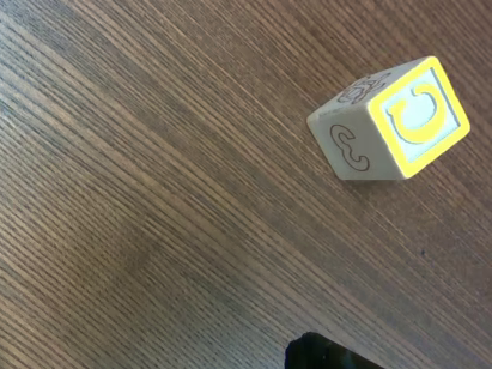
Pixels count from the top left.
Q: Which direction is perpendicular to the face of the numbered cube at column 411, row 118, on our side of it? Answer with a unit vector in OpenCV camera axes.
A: (0.40, -0.04, -0.91)
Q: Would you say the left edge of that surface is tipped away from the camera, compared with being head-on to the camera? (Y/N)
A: N
